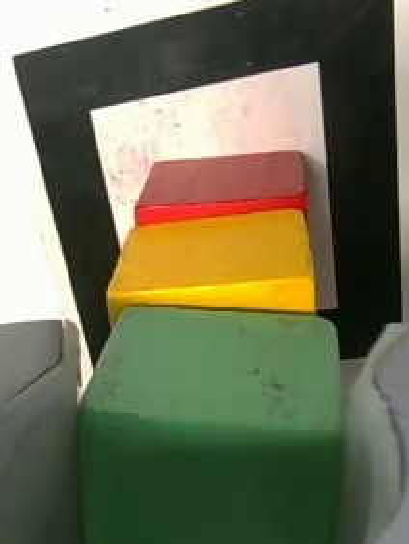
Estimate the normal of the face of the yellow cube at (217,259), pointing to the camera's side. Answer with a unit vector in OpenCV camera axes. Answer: (-0.10, -0.90, -0.42)
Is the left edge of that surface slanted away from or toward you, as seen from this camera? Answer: away
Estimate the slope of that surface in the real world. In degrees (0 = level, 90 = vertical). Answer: 87°
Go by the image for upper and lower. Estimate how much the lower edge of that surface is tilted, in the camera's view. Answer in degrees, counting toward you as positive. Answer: 66
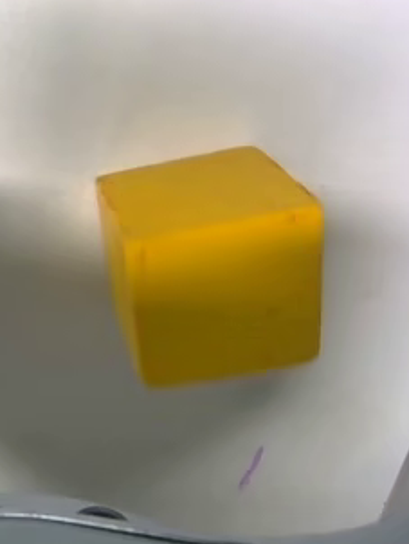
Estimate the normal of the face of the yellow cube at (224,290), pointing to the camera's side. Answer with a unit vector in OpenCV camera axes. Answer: (0.28, 0.42, -0.86)
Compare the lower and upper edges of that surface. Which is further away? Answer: lower
